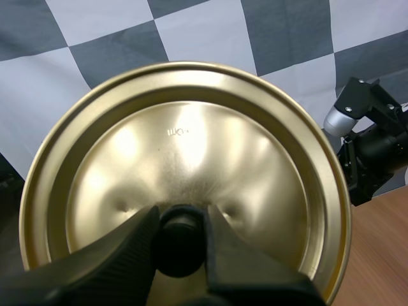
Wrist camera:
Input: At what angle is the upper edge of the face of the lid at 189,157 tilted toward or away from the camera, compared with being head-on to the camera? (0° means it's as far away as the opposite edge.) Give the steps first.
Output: Normal (right, down, forward): [0.01, -0.09, -1.00]
Result: Away from the camera by 4°.
